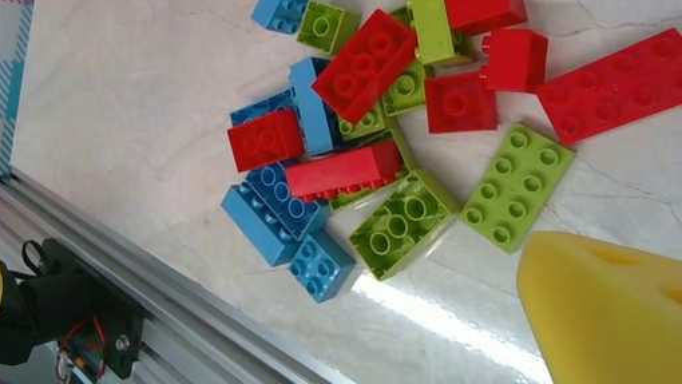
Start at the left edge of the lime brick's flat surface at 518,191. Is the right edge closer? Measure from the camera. Yes
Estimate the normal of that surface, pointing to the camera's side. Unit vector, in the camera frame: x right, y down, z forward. [-0.56, 0.07, -0.82]
